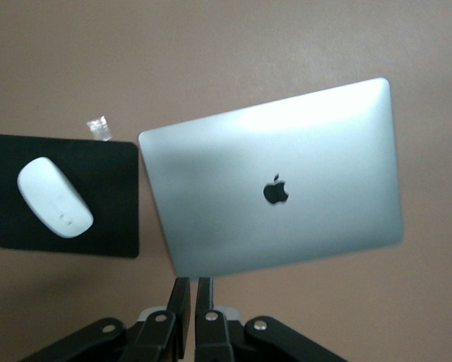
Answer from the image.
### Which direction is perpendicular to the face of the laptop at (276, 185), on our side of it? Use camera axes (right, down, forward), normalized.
[0.01, 0.21, -0.98]

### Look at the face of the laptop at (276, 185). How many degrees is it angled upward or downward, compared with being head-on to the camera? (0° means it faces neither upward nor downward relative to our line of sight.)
13° down

